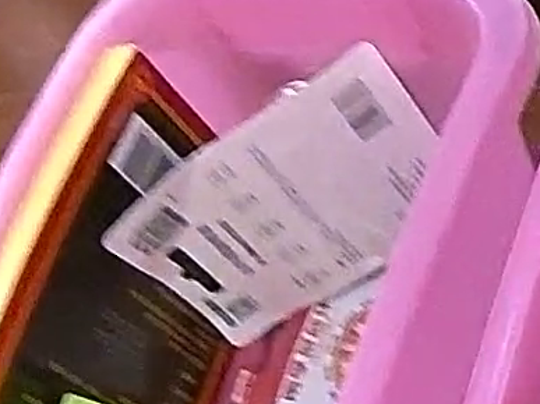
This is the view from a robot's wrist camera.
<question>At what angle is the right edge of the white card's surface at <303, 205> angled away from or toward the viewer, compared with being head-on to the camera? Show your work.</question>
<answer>Normal (right, down, forward): [-0.14, 0.66, -0.74]
Result: 9° toward</answer>
